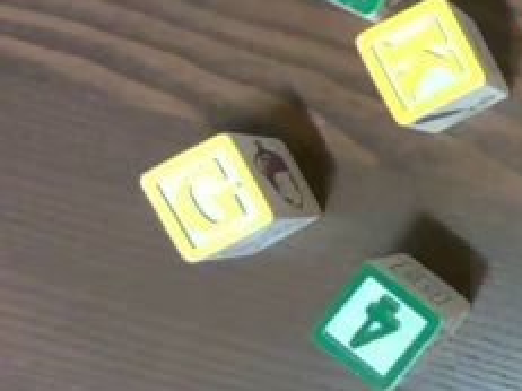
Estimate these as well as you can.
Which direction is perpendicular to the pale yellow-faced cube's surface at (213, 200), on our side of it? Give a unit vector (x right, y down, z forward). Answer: x=-0.49, y=0.00, z=-0.87
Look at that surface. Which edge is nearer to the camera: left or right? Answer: the right edge
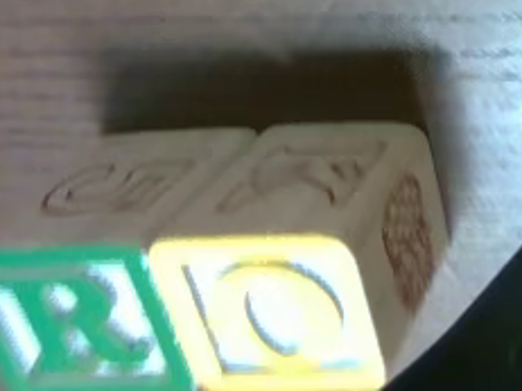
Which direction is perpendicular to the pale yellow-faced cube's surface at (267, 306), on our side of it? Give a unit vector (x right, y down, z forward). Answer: x=-0.46, y=0.56, z=-0.69
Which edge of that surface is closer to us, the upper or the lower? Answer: the upper edge
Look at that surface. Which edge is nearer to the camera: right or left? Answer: the right edge
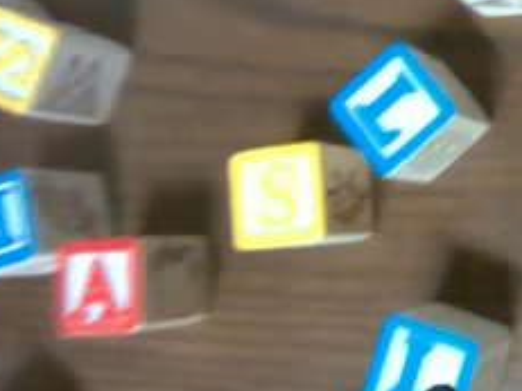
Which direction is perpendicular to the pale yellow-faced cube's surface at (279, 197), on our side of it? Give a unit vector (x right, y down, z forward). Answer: x=-0.60, y=-0.02, z=-0.80
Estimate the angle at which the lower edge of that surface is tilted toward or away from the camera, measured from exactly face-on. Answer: 1° toward the camera
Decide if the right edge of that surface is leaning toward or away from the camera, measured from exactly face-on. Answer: toward the camera
